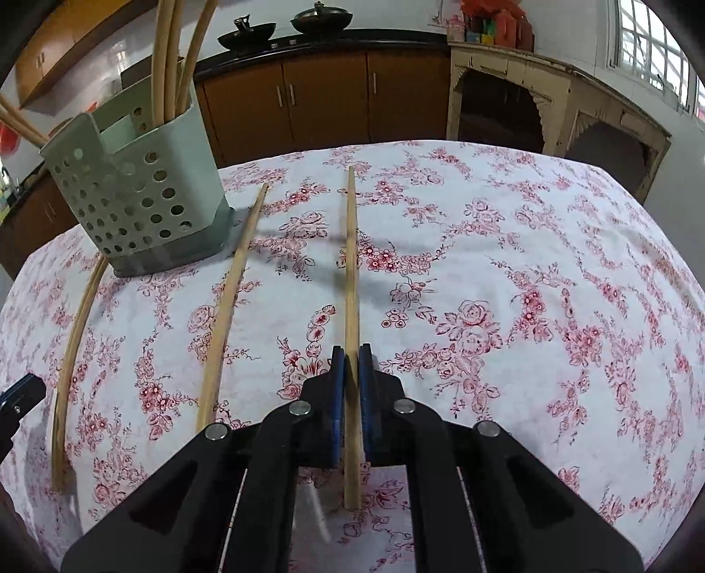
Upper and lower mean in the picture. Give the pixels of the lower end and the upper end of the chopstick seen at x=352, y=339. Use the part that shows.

x=352, y=510 and x=351, y=165

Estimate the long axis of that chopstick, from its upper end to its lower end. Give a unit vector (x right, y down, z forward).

(0.00, 0.77, -0.64)

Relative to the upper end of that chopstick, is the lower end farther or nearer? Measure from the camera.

nearer

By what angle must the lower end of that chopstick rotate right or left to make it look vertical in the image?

0 degrees

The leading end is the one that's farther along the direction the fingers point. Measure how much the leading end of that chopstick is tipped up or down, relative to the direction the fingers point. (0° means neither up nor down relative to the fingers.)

35 degrees up

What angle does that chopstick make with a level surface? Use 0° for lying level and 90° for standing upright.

1 degree

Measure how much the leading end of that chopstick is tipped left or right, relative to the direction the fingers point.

0 degrees

